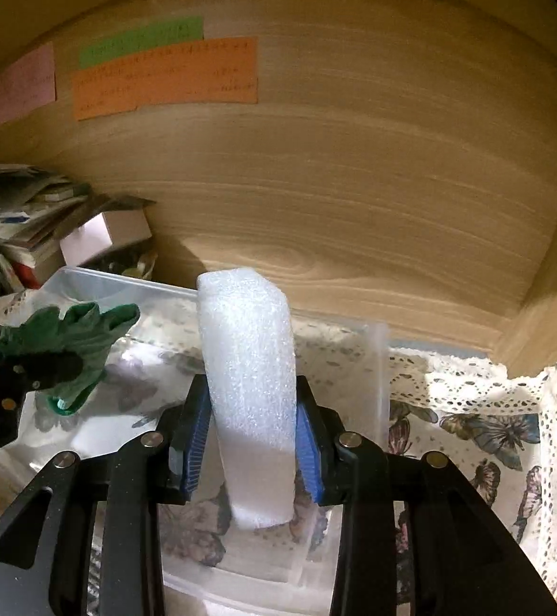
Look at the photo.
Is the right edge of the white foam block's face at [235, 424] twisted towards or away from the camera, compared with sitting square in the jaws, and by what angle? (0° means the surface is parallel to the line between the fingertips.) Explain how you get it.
Normal (right, down, forward): [0.16, 0.17, -0.97]
Line between the fingertips: [1.00, 0.00, 0.10]
Result: 4° away from the camera
